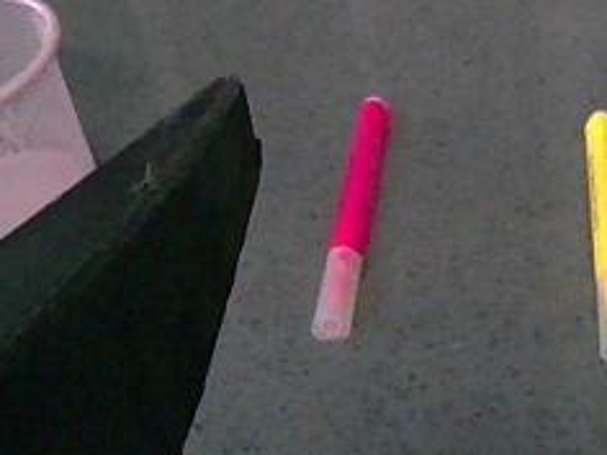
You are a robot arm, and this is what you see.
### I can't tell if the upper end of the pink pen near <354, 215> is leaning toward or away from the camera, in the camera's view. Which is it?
Away

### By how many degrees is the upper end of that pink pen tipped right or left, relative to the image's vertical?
Right by 12°

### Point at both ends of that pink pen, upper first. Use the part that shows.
<379, 98> and <328, 341>

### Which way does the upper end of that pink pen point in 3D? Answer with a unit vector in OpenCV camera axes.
(0.17, -0.76, 0.63)

